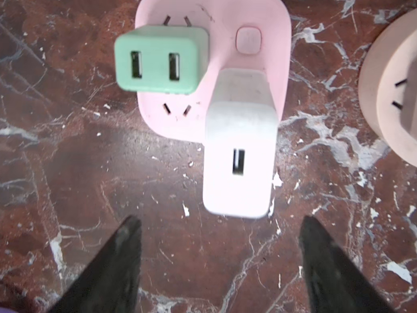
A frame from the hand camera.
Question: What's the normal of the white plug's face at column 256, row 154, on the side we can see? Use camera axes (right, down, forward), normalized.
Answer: [-0.12, 0.52, -0.84]

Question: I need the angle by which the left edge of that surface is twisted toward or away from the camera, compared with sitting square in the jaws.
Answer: away by 6 degrees

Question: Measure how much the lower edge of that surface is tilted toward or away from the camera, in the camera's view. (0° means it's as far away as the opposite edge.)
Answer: away by 31 degrees

